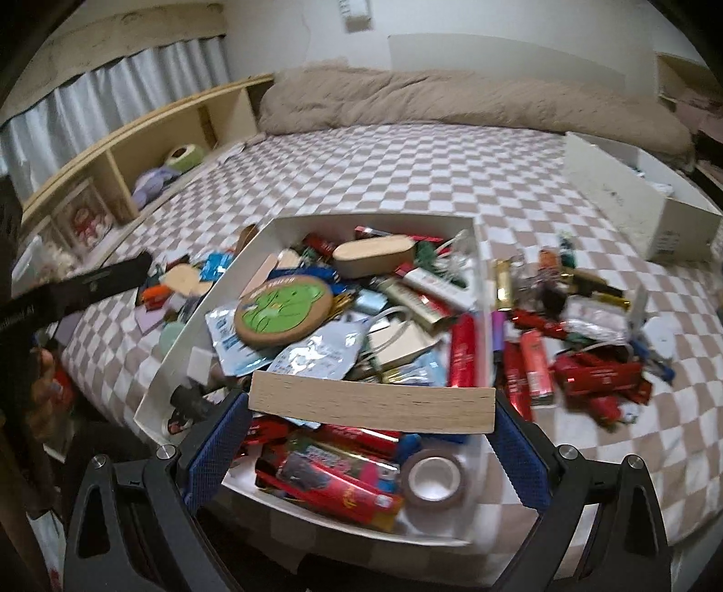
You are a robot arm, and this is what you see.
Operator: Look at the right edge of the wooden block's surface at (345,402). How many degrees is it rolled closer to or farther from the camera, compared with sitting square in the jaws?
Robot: 7 degrees closer to the camera
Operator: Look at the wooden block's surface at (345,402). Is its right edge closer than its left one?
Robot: yes
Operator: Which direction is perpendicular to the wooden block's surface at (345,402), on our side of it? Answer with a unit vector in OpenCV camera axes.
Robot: x=-0.14, y=-0.41, z=-0.90
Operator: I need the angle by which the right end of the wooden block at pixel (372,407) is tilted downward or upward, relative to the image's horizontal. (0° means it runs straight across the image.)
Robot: 5 degrees downward
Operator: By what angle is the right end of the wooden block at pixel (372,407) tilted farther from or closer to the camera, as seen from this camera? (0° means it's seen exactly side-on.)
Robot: 6 degrees closer to the camera
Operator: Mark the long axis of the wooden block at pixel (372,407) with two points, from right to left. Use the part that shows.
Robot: (494,412) and (250,390)
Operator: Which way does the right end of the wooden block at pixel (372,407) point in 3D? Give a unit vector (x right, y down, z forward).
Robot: x=0.99, y=0.05, z=-0.16
